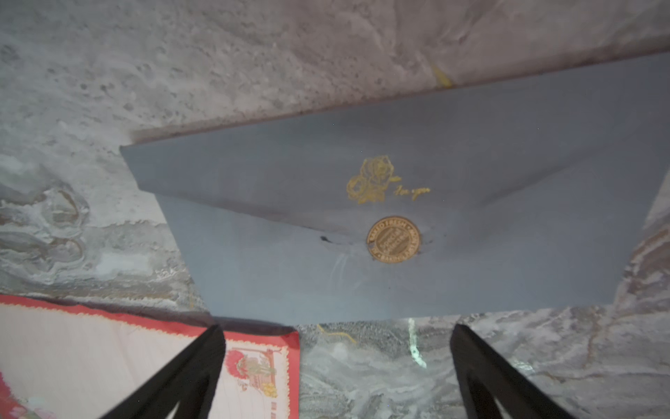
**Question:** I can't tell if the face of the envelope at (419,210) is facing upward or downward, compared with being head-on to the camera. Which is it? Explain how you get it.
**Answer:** Normal (right, down, forward): [-0.06, 0.45, -0.89]
Result: downward

